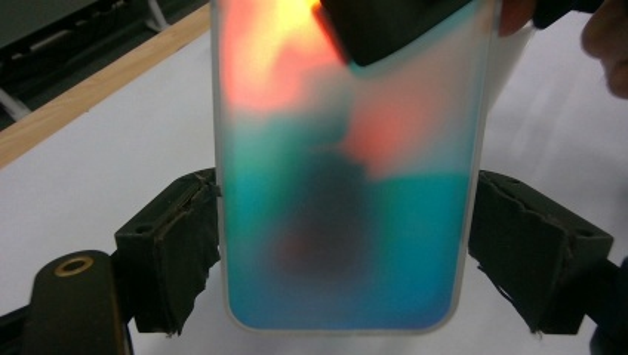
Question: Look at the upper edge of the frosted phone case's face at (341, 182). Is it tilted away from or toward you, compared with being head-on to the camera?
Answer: Toward.

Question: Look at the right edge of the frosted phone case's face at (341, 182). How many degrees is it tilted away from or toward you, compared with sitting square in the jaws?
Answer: Toward by 2 degrees.

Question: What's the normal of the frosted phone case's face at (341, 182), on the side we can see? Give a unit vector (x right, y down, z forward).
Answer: (-0.03, 0.26, -0.97)

